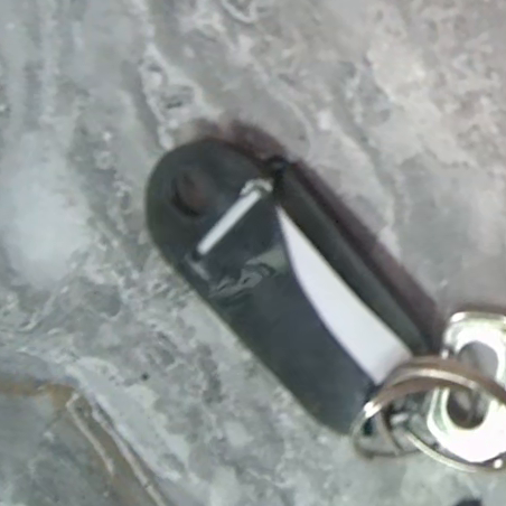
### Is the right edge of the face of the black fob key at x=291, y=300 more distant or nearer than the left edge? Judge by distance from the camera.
nearer

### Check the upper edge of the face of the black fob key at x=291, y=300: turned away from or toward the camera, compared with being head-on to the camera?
toward the camera

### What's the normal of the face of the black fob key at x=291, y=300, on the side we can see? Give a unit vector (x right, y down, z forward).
x=-0.51, y=0.46, z=-0.72

